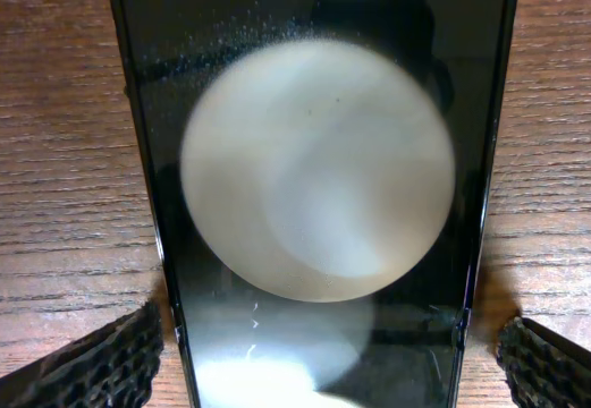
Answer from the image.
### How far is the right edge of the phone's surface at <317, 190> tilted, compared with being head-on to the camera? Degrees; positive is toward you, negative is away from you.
4

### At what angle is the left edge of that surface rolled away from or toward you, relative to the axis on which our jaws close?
0°

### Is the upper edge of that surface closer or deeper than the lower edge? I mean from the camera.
Closer

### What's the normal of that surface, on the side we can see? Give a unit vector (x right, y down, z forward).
(-0.12, 0.33, -0.94)

